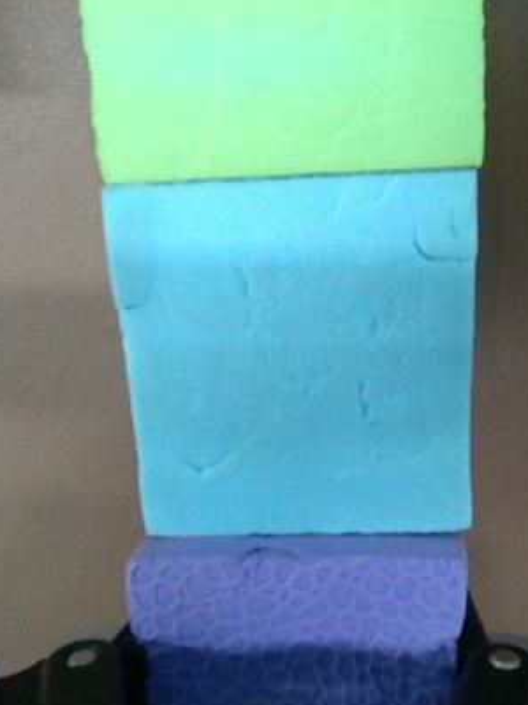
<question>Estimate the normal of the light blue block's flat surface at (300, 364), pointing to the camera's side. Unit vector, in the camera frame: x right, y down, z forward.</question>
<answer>x=-0.18, y=0.24, z=-0.95</answer>
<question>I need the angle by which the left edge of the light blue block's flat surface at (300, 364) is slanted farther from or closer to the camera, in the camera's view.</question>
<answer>Farther by 7°.</answer>
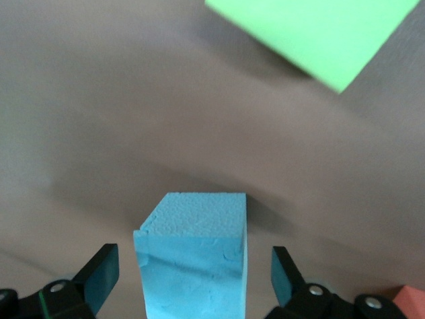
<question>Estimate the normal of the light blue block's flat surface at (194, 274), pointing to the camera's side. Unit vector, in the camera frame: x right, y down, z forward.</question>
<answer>x=-0.17, y=0.34, z=-0.93</answer>
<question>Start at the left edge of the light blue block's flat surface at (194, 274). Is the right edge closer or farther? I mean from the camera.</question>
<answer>Closer.</answer>
